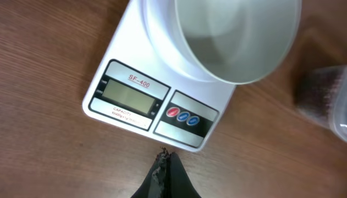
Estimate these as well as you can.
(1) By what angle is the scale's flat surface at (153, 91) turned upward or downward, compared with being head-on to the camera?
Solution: Downward by 11 deg.
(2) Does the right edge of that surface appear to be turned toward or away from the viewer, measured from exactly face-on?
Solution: Away from the viewer.
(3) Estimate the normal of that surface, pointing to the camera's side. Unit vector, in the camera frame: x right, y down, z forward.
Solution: x=0.34, y=0.23, z=-0.91
